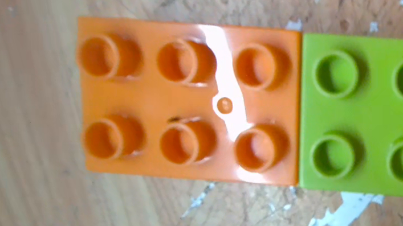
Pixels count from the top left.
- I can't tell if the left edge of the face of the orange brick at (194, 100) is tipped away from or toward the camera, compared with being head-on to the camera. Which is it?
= Away.
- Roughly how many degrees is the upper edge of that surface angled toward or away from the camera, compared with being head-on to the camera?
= 5° toward.
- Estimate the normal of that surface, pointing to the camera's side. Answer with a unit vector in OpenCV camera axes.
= x=-0.50, y=0.09, z=-0.86
